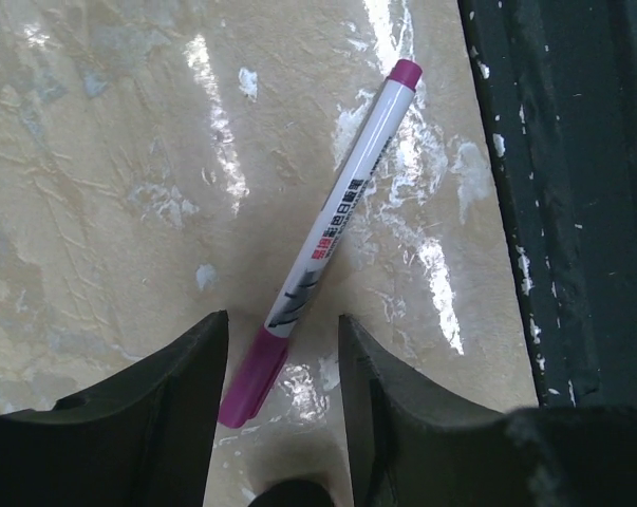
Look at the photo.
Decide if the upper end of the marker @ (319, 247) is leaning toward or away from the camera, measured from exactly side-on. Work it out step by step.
Ends: upper (412, 62); lower (229, 427)
Axis, lower to upper (right, down, forward): [0.44, -0.88, -0.16]
Result: Toward the camera.

